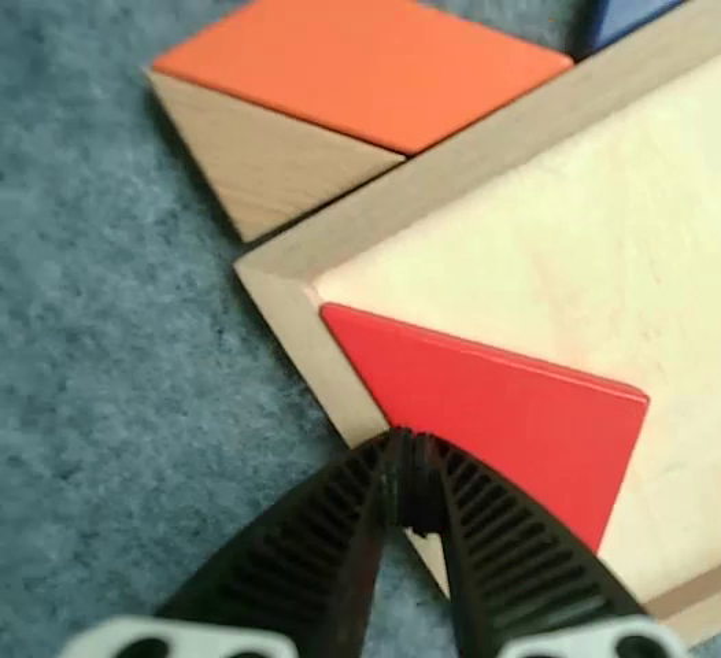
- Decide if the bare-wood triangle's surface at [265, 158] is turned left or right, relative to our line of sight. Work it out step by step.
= Normal (right, down, forward): [-0.13, 0.18, -0.98]
Result: Left
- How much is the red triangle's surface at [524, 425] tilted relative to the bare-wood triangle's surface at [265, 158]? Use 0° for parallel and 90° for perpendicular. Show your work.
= Normal (right, down, forward): [-0.10, 0.23, -0.97]
Other normal: [-0.13, 0.18, -0.98]
Result: 3°
